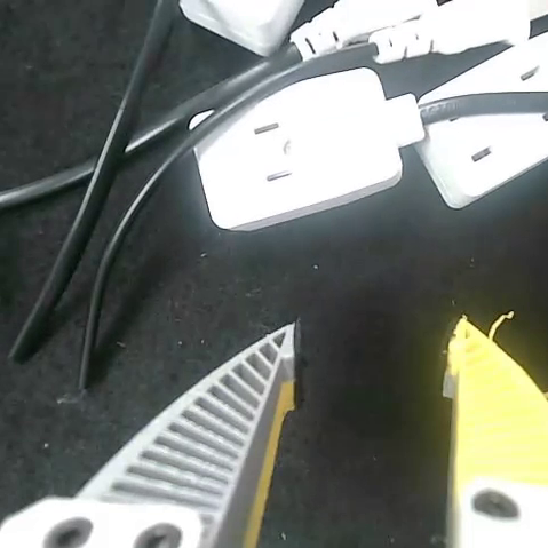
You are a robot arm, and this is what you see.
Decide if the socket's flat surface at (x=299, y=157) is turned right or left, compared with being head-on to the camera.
left
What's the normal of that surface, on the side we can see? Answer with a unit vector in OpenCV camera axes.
(-0.22, 0.01, -0.98)
